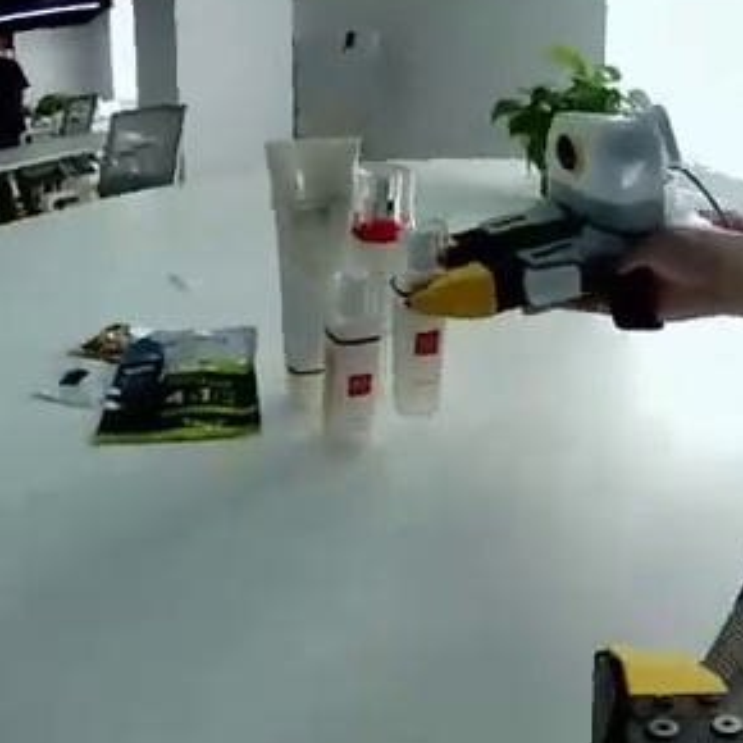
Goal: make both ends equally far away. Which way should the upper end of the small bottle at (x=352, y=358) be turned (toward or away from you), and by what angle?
turn it away from me by 27 degrees

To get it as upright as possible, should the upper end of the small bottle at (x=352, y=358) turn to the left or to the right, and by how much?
turn it to the right by 1 degree

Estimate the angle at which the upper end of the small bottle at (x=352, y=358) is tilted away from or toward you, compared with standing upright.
away from me by 4 degrees

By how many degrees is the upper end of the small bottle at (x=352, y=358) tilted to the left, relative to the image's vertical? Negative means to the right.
-2

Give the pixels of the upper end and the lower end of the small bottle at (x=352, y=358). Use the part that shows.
(x=354, y=272) and (x=349, y=444)

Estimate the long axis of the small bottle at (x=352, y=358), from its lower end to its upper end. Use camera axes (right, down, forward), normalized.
x=0.05, y=-0.89, z=-0.46

